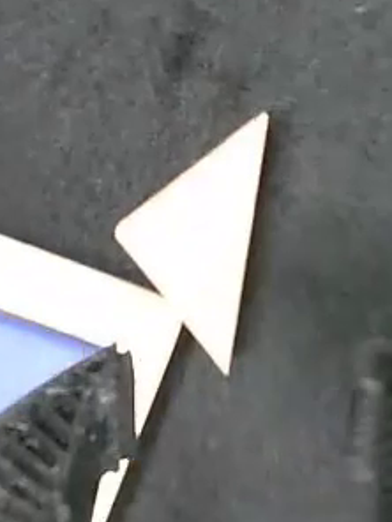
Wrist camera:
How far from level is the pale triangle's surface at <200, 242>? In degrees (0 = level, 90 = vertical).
1°
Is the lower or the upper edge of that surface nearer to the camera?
The upper edge
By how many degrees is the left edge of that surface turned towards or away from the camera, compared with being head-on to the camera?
1° away from the camera
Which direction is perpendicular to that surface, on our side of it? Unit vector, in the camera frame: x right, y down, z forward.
[-0.02, 0.24, -0.97]
